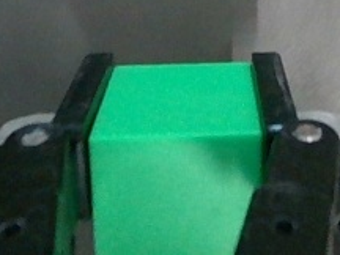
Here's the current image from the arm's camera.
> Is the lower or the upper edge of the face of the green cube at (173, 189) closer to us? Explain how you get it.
Normal (right, down, forward): (0.02, 0.53, -0.85)
Result: The upper edge.
